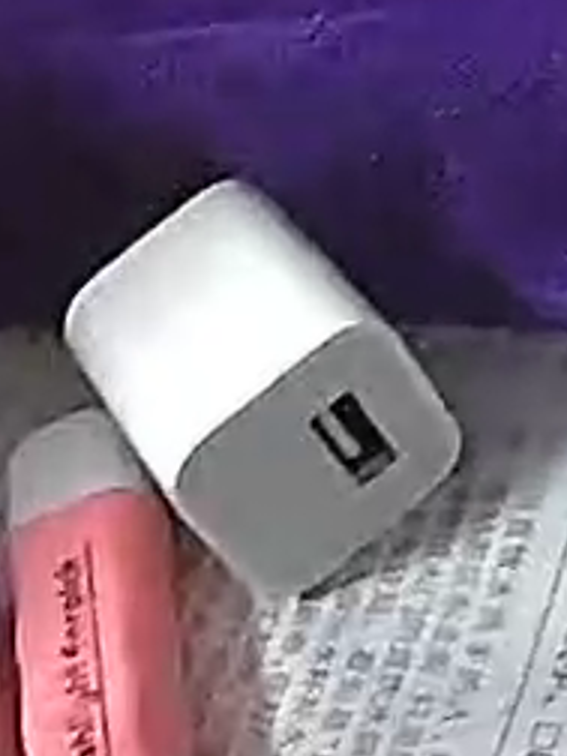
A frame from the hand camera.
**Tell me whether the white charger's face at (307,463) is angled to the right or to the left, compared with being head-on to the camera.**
right

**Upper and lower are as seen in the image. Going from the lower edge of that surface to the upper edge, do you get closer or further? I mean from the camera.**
closer

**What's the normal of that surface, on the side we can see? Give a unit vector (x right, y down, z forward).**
(0.41, 0.53, -0.74)

